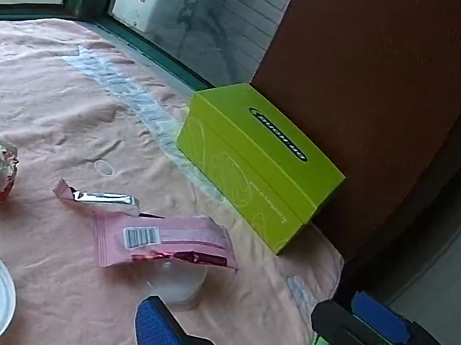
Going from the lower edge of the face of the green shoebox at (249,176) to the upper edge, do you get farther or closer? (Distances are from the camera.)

Closer.

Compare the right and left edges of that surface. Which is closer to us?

Right.

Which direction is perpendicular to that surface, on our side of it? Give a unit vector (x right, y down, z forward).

[-0.53, 0.23, -0.81]

